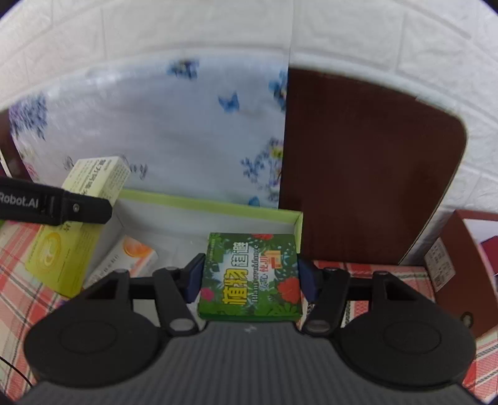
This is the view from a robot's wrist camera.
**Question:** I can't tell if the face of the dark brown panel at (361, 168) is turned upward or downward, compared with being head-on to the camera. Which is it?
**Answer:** Down

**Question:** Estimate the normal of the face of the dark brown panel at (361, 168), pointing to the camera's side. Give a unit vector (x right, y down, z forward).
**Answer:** [-0.15, 0.62, -0.77]

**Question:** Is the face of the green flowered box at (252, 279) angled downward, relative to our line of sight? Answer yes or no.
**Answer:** No

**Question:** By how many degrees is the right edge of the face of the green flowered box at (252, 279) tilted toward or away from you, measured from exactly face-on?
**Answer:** 1 degree away

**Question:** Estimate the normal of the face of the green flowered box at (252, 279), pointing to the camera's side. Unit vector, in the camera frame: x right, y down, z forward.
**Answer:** [0.00, -0.67, -0.74]

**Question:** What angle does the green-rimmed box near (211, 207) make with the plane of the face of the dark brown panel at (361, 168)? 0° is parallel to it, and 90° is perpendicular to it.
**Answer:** 2 degrees

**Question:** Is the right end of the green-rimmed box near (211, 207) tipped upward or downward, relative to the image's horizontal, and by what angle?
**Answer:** 8 degrees down

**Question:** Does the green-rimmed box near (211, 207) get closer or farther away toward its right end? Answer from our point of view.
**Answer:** Closer

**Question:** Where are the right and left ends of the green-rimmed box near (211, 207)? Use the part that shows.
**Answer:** (304, 219) and (119, 193)

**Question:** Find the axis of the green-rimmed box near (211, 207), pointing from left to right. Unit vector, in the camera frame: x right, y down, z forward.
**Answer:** [0.98, 0.12, -0.13]

